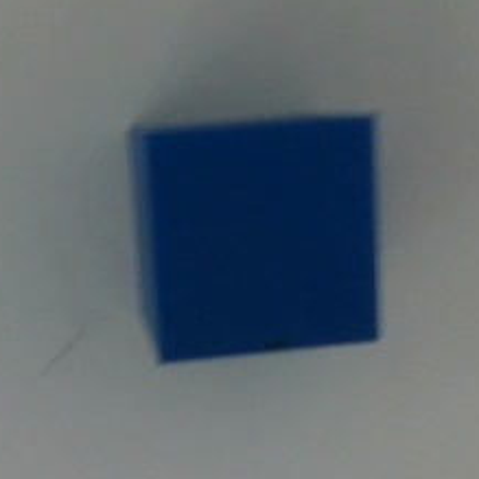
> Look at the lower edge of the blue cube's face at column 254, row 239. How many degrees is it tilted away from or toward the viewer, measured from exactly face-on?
6° away from the viewer
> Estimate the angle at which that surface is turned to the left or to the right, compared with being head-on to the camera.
11° to the right
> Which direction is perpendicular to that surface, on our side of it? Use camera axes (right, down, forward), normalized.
[0.17, 0.11, -0.98]
